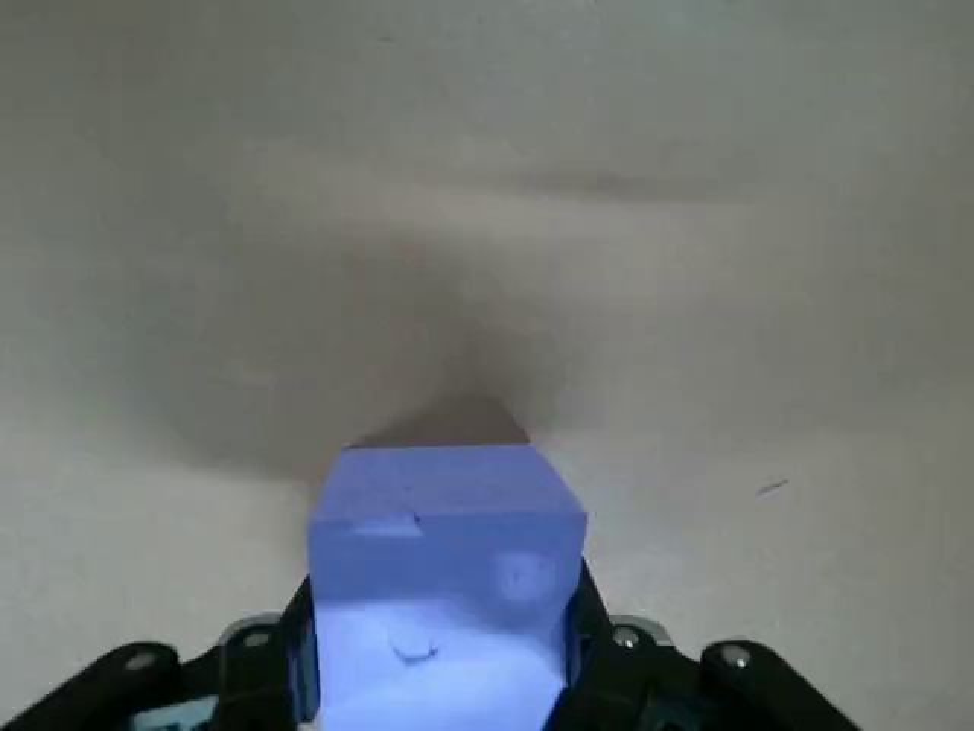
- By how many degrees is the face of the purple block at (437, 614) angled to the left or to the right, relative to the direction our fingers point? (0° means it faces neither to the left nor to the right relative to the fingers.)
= To the right by 8 degrees
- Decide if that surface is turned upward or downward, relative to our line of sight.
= Downward
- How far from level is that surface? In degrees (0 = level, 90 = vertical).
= 1 degree
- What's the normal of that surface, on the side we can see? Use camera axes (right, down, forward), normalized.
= (0.12, 0.10, -0.99)
